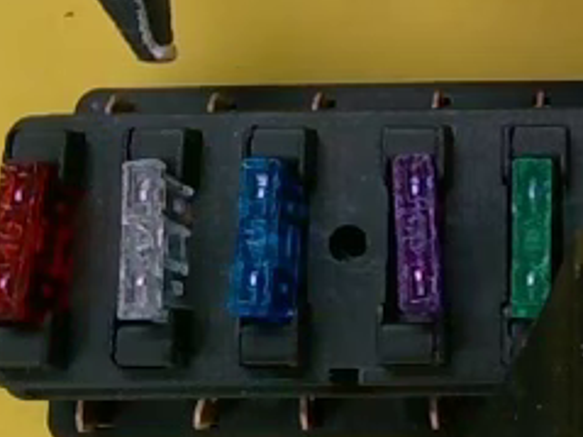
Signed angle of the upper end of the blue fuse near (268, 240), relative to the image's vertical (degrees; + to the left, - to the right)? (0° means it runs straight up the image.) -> -2
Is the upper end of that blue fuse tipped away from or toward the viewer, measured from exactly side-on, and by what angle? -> 10° away
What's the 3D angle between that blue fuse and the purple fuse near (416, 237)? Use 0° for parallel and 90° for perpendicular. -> 4°
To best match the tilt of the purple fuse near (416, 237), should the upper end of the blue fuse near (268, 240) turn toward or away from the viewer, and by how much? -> Turn it 3° toward the viewer
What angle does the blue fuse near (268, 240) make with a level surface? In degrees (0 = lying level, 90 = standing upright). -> 2°
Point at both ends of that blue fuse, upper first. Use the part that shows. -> (272, 157) and (265, 323)
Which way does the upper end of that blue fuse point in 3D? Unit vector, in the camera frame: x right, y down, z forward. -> [0.02, -0.98, 0.20]
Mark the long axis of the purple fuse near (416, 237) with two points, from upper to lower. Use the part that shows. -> (413, 154) and (419, 321)
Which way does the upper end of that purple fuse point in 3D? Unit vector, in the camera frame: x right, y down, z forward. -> [-0.02, -0.99, 0.15]
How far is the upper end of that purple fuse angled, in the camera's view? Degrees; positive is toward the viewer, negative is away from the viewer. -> -7
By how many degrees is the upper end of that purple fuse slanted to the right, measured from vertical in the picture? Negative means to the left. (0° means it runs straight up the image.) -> -2
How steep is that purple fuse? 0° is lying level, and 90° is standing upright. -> 1°
